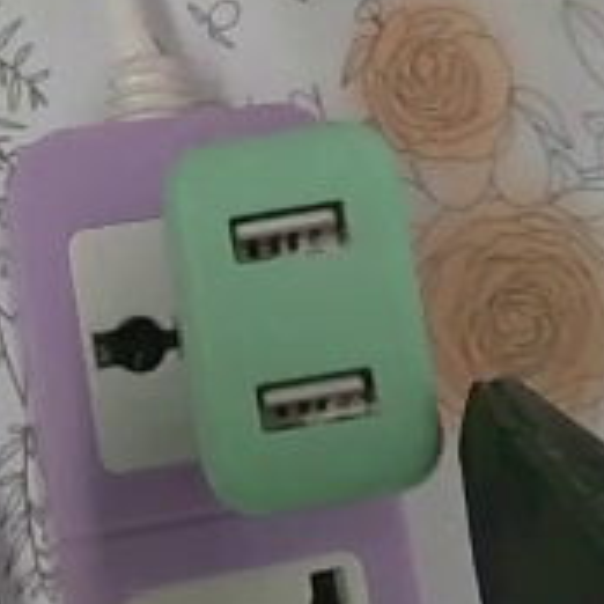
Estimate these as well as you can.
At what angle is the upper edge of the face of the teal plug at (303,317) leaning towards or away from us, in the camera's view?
1 deg away
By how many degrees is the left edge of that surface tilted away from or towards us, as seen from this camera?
6 deg towards
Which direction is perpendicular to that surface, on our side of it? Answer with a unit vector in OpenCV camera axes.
x=0.09, y=-0.04, z=-0.99
